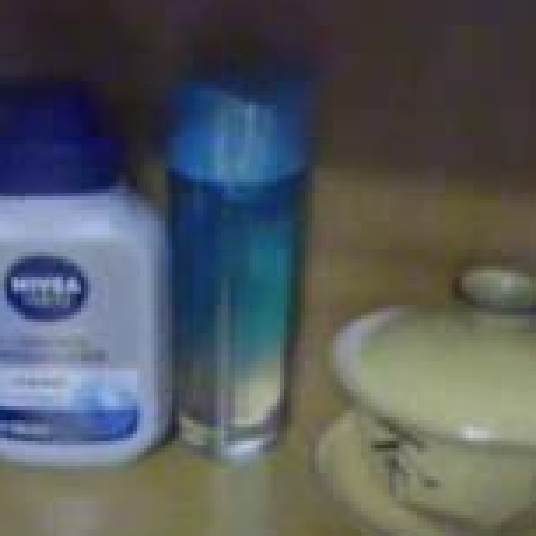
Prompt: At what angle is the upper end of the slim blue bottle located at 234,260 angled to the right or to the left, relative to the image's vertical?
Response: 1° right

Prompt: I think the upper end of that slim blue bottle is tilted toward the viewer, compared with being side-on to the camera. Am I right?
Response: yes

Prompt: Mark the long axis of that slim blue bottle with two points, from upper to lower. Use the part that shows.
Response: 238,68 and 231,457

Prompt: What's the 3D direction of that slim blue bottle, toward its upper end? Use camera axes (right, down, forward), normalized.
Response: [0.03, -0.90, -0.44]

